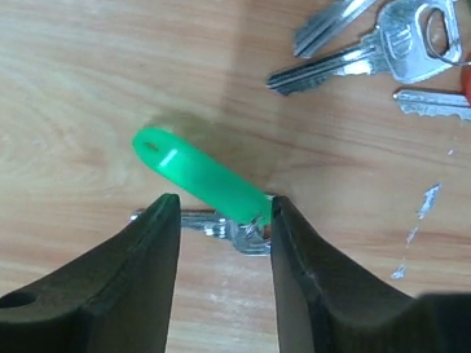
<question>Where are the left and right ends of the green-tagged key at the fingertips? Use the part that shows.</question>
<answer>(136,134) and (271,220)</answer>
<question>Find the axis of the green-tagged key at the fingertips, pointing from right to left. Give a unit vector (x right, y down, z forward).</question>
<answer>x=-0.81, y=-0.53, z=-0.25</answer>
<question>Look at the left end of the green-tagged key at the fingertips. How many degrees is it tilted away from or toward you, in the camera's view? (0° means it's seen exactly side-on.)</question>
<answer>12 degrees toward</answer>
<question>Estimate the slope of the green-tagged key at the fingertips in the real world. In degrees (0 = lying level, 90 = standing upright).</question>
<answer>3 degrees</answer>
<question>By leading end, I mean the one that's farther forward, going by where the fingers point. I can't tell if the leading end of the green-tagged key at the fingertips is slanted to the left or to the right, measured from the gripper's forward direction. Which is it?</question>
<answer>Left</answer>
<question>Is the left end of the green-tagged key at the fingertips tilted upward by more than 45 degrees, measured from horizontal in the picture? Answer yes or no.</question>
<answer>No</answer>
